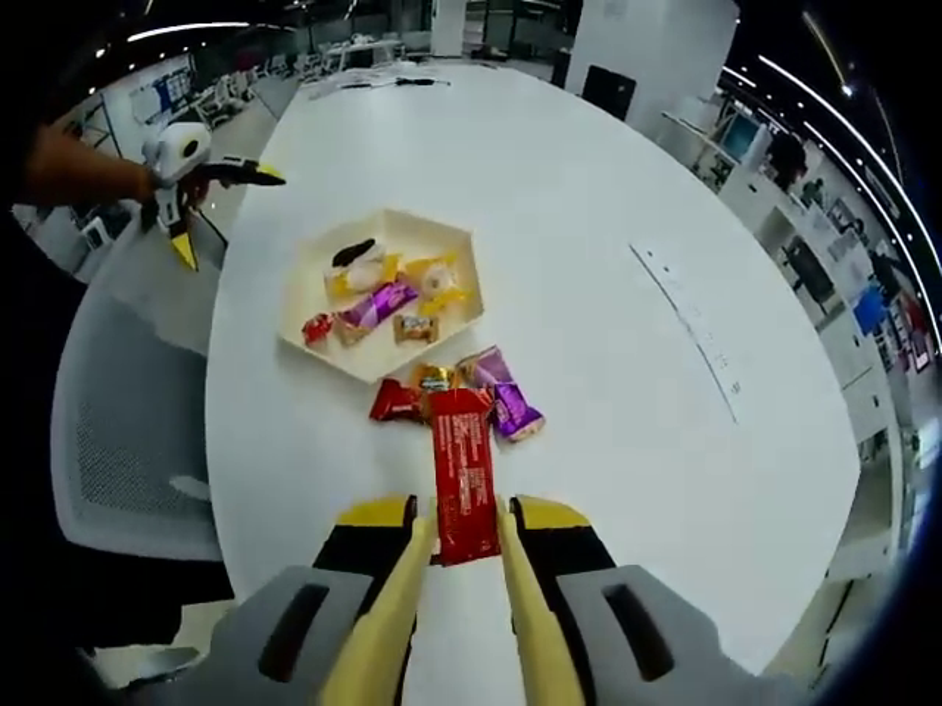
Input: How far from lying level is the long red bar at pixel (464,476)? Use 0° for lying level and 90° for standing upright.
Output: 1 deg
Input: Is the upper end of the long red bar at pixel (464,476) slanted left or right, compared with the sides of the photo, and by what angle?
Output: left by 3 deg
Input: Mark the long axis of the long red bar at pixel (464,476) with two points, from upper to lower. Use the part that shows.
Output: (459,388) and (468,564)
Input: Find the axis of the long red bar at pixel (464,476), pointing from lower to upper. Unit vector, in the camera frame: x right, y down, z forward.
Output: (-0.06, -0.87, 0.50)
